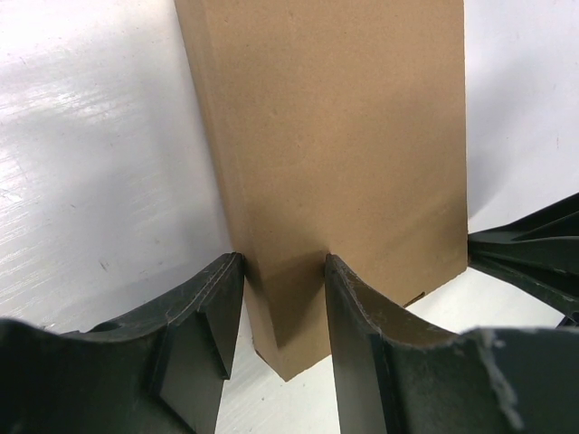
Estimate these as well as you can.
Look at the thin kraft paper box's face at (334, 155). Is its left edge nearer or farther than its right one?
Nearer
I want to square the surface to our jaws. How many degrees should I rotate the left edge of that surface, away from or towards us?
Turn it away from us by 32°
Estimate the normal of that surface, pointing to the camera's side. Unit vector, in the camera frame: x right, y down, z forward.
(0.51, 0.19, -0.84)
